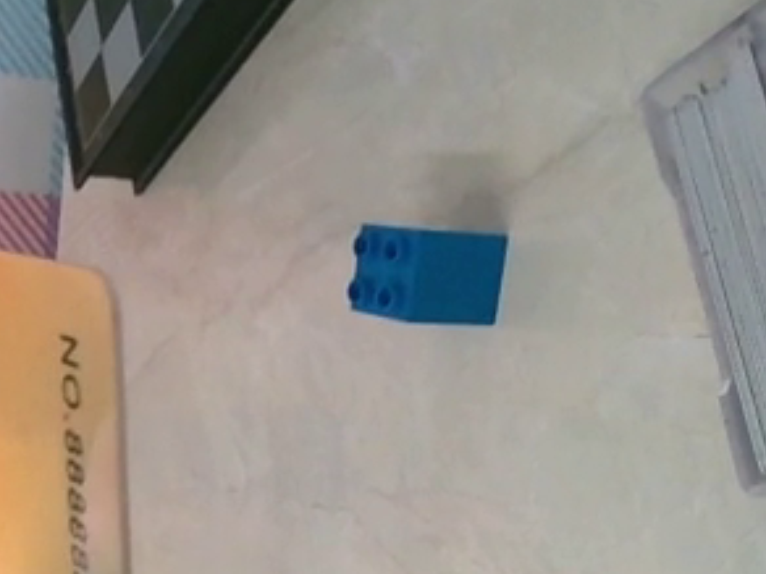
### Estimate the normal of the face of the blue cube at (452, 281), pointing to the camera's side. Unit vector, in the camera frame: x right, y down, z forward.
[0.63, 0.09, -0.77]

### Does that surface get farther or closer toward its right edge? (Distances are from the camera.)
farther

